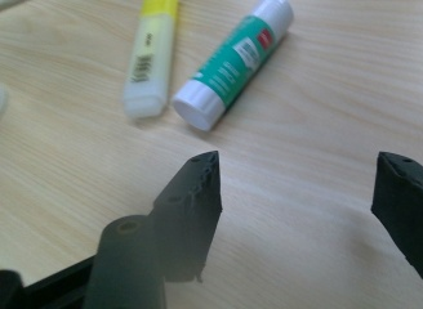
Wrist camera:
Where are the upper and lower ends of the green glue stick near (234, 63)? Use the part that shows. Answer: (286, 1) and (186, 120)
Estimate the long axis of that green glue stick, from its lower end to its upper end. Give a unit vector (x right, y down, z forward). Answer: x=0.57, y=-0.78, z=0.24
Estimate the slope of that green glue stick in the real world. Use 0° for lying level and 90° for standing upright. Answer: 1 degree
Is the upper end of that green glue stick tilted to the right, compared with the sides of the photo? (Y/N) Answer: Y
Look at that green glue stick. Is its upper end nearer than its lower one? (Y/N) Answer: N
